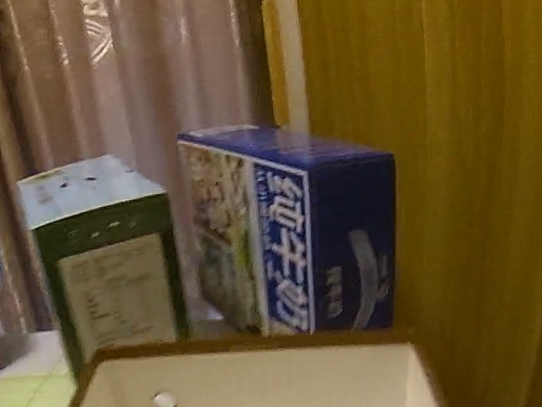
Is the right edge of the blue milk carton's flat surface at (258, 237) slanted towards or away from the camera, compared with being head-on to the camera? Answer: towards the camera
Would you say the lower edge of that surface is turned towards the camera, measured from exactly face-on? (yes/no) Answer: no
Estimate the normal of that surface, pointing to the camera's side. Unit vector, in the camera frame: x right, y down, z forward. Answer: x=-0.86, y=0.19, z=-0.46
